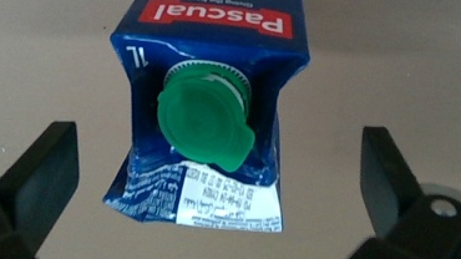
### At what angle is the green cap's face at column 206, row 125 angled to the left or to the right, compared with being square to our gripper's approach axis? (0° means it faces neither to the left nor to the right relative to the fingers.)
8° to the left

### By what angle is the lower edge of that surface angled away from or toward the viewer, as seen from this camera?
29° away from the viewer

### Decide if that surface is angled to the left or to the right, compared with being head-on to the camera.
to the left

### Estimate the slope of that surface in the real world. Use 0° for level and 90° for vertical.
9°

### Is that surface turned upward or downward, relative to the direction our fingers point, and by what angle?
6° downward

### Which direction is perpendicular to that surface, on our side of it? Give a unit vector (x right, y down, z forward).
x=-0.17, y=0.48, z=-0.86

